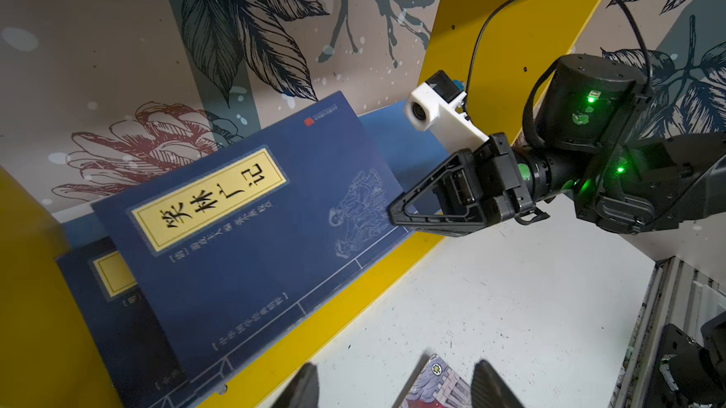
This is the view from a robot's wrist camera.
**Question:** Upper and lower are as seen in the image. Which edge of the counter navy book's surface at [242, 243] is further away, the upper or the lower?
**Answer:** Upper.

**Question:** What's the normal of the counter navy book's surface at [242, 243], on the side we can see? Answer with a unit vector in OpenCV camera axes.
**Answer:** (0.24, -0.38, -0.89)

